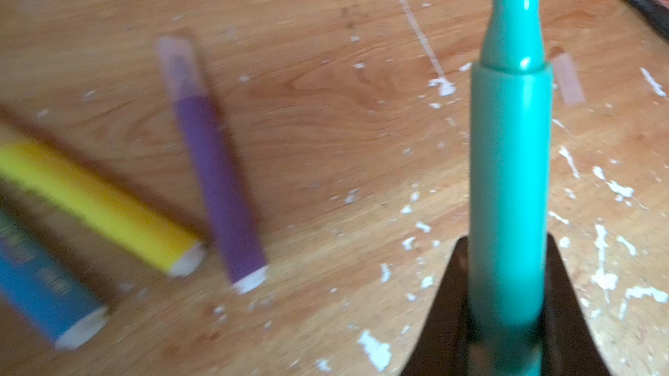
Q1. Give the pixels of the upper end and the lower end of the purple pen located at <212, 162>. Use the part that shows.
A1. <169, 35> and <255, 288>

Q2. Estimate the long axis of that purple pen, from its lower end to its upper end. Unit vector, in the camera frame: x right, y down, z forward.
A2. (-0.42, -0.90, 0.11)

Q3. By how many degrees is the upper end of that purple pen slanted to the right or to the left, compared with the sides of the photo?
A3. 19° left.

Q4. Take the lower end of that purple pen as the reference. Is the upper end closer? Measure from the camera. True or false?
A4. False.

